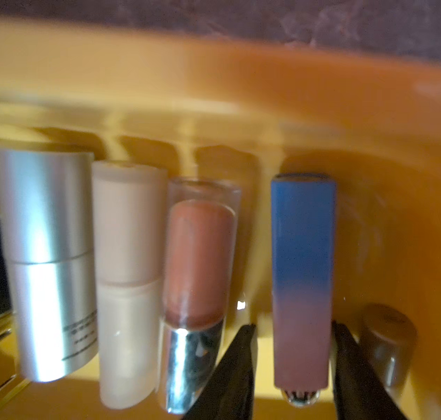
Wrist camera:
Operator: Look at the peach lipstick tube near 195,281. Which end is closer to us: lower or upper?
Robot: Upper
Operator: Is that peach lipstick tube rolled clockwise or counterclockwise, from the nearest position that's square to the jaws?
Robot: CW
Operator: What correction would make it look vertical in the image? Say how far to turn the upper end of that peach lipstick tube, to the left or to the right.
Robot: Turn it 6° left
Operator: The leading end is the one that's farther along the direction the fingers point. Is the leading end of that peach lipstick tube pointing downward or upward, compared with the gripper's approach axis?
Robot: Up
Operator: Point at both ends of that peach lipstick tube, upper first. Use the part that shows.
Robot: 206,179 and 181,414
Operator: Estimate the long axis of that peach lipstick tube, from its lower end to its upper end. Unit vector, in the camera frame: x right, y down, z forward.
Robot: [0.12, -0.96, -0.24]
